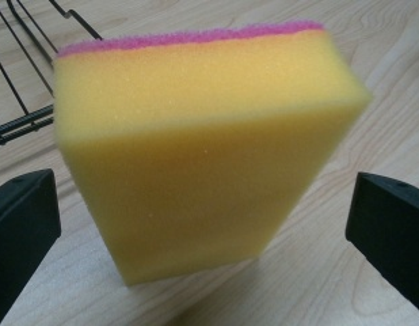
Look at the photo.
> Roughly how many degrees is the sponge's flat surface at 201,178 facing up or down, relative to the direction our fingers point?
37° down.
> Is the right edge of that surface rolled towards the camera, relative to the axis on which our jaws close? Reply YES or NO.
NO
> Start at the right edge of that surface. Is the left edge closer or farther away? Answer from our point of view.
Closer.
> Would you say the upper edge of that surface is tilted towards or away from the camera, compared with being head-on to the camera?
Towards the camera.
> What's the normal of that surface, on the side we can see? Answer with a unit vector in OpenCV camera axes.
x=0.27, y=0.80, z=-0.54
